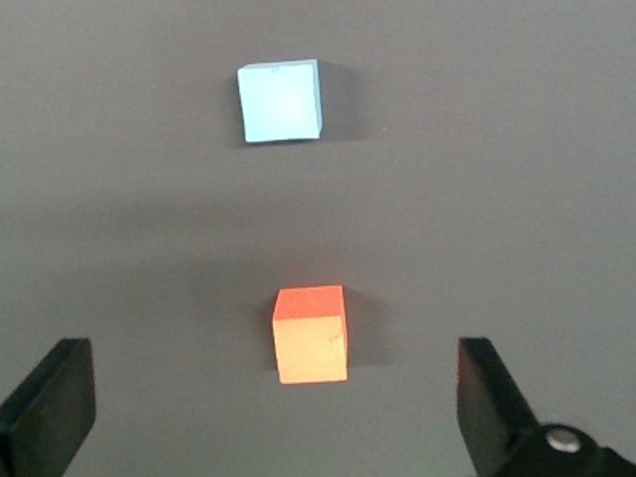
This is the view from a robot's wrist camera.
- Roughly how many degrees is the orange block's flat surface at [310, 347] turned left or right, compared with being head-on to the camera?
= 2° left
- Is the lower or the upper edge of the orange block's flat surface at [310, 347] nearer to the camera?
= upper
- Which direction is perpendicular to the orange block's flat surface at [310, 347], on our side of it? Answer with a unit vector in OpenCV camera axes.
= x=-0.02, y=0.34, z=-0.94
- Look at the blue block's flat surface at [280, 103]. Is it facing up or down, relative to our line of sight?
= down
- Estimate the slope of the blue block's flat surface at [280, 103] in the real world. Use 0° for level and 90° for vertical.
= 5°
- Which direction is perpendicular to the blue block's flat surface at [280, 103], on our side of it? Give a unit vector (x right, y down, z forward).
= x=-0.02, y=0.43, z=-0.90
